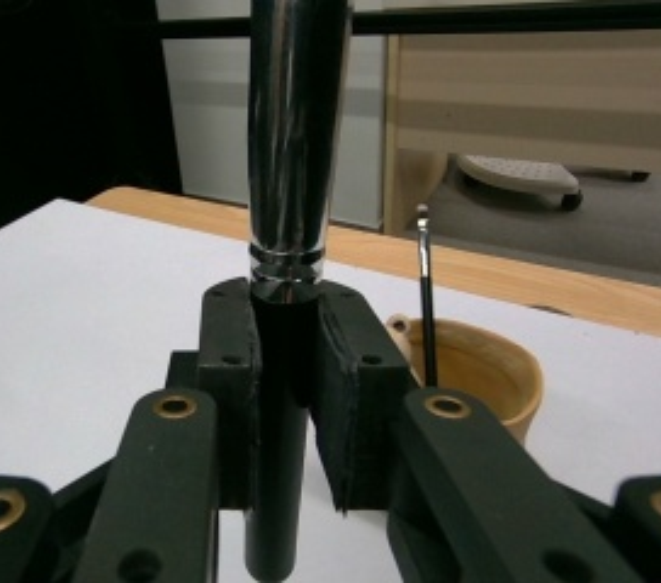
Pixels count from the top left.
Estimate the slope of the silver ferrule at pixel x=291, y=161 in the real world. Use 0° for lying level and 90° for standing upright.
84°

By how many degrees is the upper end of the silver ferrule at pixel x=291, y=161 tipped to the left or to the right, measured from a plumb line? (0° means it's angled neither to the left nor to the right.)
Right by 6°

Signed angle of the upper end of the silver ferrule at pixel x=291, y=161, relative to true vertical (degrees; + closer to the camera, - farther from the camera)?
-2

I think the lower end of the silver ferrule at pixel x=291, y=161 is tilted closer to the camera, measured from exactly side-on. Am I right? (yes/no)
No

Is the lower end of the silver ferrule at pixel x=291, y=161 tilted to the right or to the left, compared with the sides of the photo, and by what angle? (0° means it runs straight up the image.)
Left by 2°

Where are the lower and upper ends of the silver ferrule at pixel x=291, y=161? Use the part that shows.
x=285, y=302 and x=298, y=0

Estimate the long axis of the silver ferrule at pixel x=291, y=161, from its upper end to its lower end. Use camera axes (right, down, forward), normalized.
(-0.08, 0.85, 0.51)

